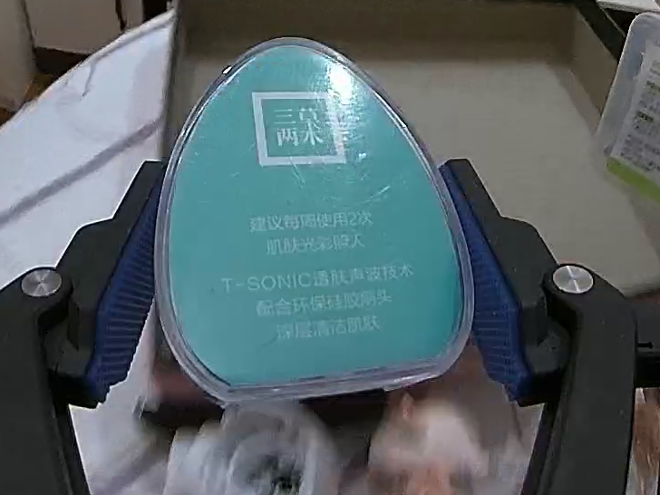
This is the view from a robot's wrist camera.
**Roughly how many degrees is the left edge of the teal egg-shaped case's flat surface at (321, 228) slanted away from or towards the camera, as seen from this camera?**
Towards the camera by 10°

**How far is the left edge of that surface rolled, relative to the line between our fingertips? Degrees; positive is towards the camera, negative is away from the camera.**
7

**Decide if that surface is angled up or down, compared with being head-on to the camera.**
Up

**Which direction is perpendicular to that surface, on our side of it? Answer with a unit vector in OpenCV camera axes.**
[0.19, -0.25, -0.95]

